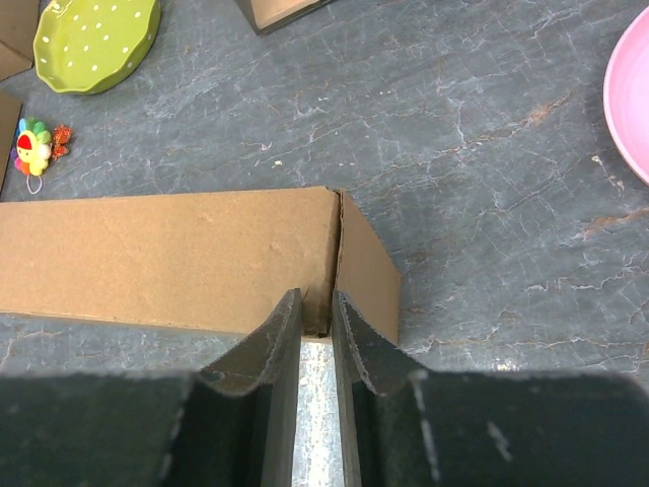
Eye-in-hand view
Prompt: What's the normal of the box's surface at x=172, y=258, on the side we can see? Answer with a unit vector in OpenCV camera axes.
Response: x=-0.29, y=-0.32, z=-0.90

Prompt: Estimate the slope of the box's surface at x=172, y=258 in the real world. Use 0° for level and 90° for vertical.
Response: 6 deg.

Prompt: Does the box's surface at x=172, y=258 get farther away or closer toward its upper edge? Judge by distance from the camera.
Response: Farther away.

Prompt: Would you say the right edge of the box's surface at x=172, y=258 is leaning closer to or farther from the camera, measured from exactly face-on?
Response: Closer.

